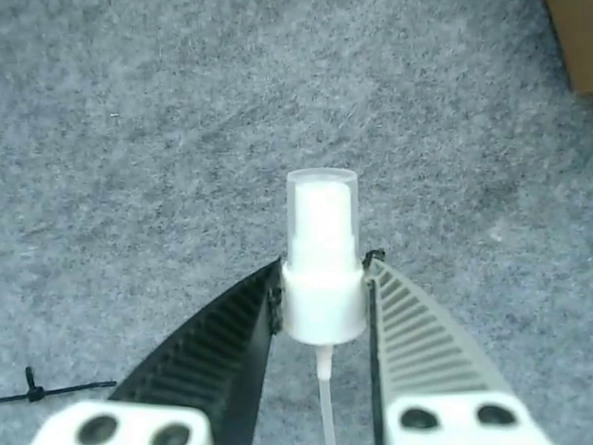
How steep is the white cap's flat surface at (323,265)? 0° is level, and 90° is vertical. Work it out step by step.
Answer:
Normal (right, down, forward): [-0.13, 0.06, -0.99]
Up: [-0.12, 0.15, -0.98]
Result: 5°
